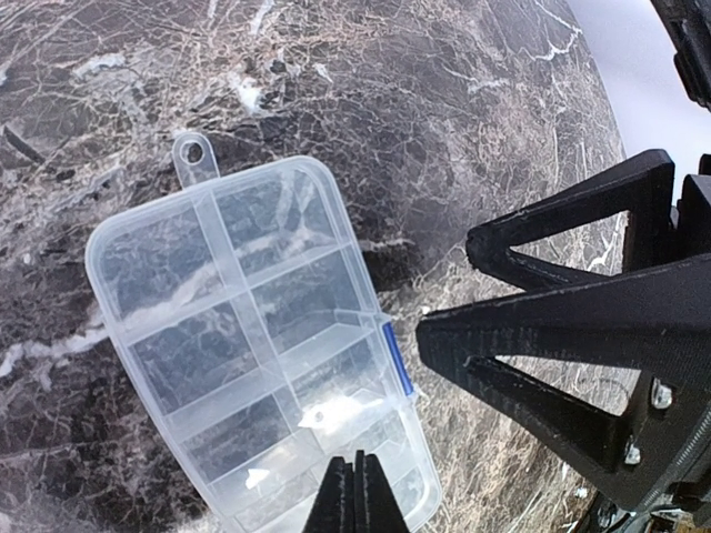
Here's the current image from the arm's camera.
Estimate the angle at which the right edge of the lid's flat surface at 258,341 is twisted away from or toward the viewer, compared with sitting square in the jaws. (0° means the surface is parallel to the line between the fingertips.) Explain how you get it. Normal (right, down, forward): [0.56, -0.05, -0.83]
Line between the fingertips: [1.00, -0.02, 0.01]
Result: 33° away from the viewer.
